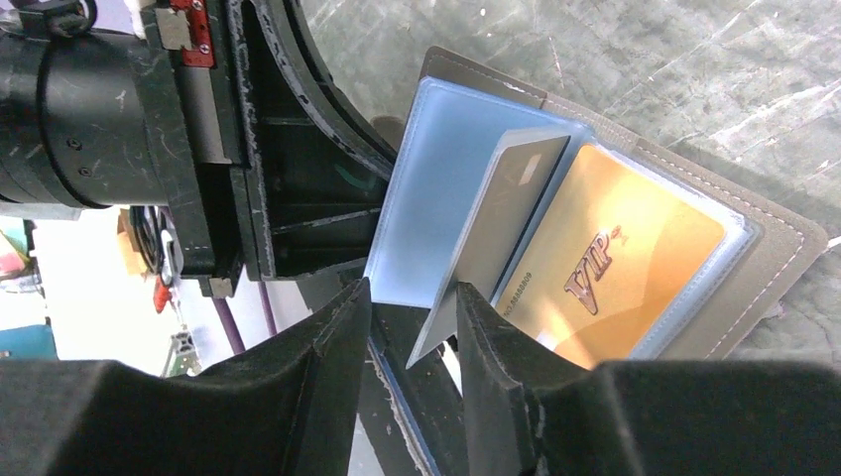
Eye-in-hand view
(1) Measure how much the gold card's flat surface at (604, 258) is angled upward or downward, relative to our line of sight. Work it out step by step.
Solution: Normal (right, down, forward): (-0.75, 0.09, -0.65)
Result: 8 degrees downward.
